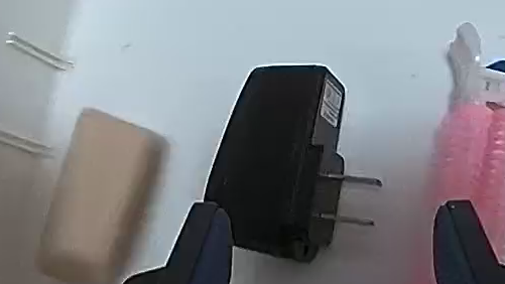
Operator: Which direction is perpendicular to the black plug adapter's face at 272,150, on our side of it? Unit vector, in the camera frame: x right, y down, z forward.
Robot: (-0.44, -0.28, -0.86)
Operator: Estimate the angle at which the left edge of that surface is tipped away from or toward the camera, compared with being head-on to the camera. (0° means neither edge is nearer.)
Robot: away by 25°
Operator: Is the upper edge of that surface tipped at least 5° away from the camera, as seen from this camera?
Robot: yes
